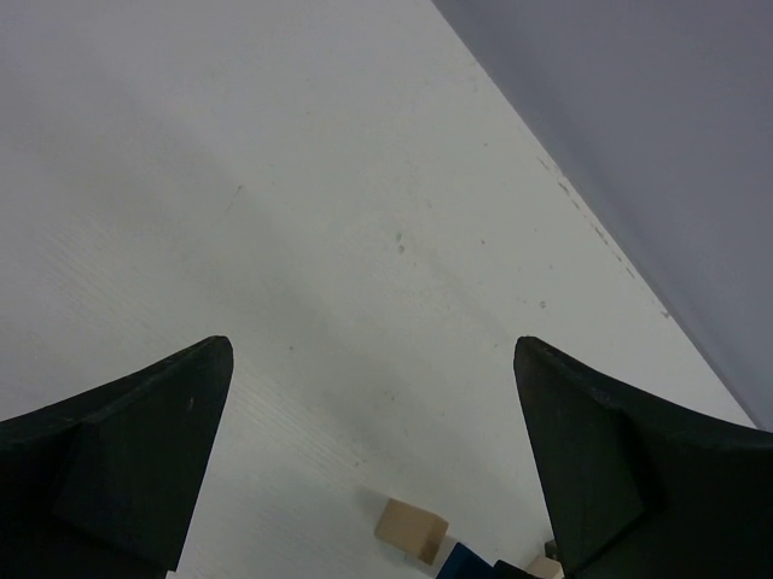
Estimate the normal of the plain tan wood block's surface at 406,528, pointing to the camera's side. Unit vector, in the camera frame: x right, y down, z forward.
x=-0.76, y=-0.57, z=-0.30
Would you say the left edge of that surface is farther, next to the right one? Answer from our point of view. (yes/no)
yes
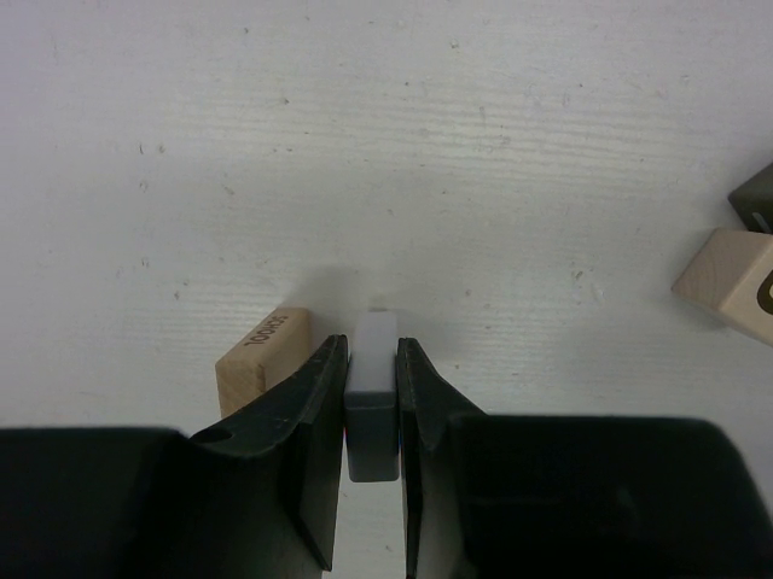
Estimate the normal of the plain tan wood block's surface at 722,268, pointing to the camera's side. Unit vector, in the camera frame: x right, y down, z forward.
x=-0.88, y=-0.46, z=-0.06
